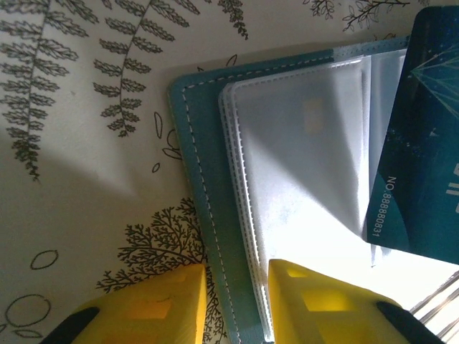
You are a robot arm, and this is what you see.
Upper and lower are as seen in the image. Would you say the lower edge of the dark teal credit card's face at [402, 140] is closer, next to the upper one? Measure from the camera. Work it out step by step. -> Normal (right, down, forward): (-0.58, 0.34, -0.74)
Result: No.
